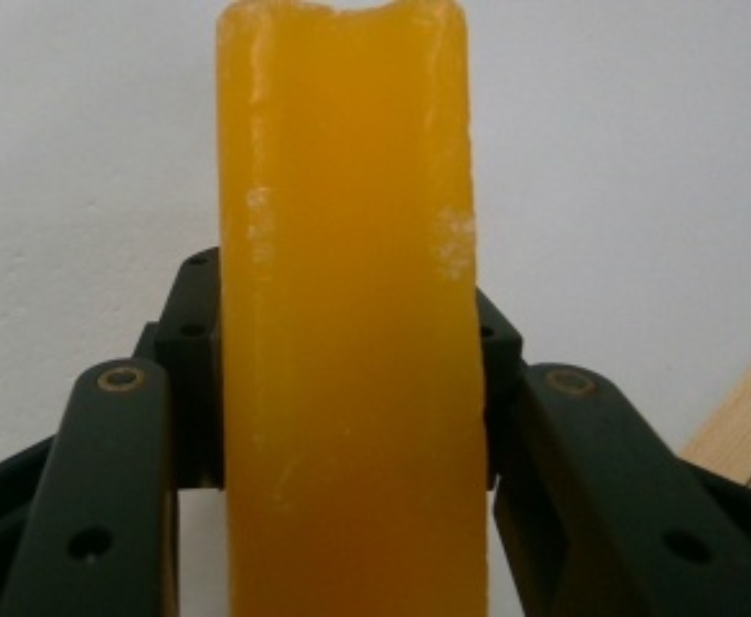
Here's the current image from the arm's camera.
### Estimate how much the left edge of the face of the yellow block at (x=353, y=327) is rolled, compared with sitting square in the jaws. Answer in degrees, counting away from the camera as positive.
-1

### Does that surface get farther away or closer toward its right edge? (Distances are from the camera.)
Farther away

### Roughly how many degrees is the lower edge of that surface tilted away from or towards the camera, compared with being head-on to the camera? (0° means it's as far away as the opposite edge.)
3° away from the camera

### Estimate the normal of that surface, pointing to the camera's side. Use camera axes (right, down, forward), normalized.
(0.19, 0.01, -0.98)

